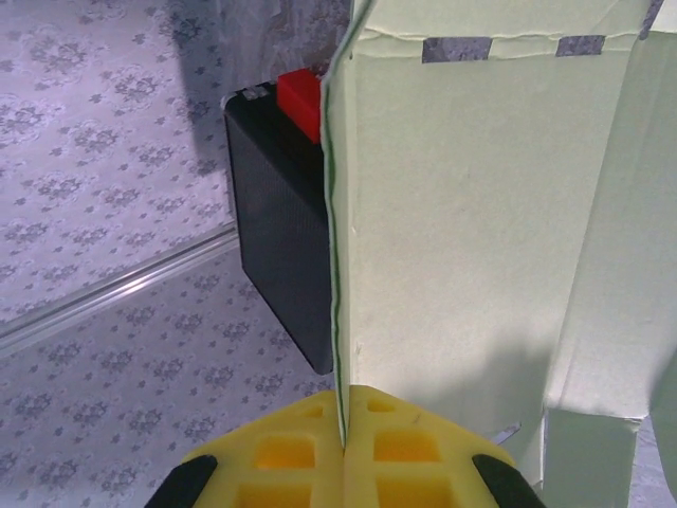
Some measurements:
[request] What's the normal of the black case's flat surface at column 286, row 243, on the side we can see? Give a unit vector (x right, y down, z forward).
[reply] x=-0.79, y=0.44, z=-0.42
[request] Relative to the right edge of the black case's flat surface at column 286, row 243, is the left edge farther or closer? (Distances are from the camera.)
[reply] farther
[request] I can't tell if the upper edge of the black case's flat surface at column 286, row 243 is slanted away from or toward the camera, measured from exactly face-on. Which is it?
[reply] toward
